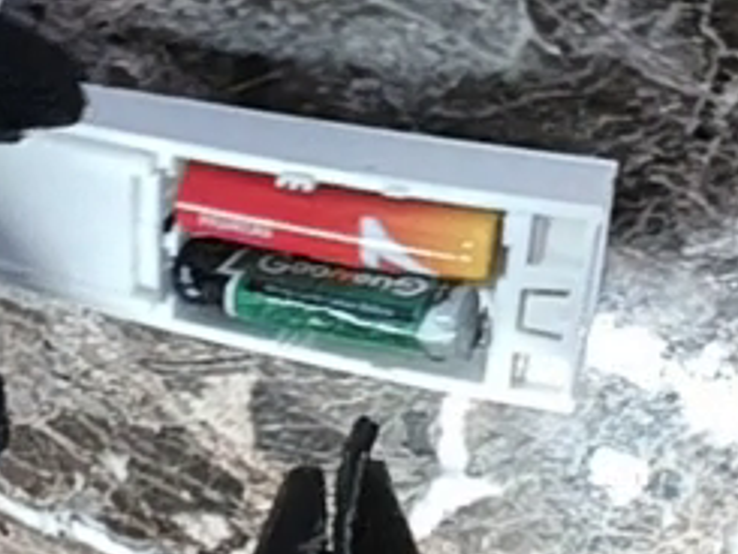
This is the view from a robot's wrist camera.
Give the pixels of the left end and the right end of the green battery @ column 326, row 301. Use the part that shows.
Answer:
column 173, row 266 and column 480, row 330
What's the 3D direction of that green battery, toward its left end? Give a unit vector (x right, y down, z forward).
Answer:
(-0.94, -0.18, 0.27)
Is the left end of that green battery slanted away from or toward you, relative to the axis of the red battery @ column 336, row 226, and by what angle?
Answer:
0 degrees
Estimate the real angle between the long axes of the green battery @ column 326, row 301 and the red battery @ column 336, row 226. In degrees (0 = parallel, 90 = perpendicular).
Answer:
1 degree
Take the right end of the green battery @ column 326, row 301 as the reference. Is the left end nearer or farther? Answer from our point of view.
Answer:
farther
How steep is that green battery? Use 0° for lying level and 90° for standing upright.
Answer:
2 degrees
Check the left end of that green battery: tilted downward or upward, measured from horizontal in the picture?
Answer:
up
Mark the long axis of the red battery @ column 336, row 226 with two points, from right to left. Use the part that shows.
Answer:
column 497, row 251 and column 176, row 197
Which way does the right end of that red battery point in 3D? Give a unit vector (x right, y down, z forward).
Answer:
(0.95, 0.17, -0.27)
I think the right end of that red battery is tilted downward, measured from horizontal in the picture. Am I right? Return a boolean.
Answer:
true
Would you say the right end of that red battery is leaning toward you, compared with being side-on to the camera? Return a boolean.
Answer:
true
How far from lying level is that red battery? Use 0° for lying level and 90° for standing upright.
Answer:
1 degree
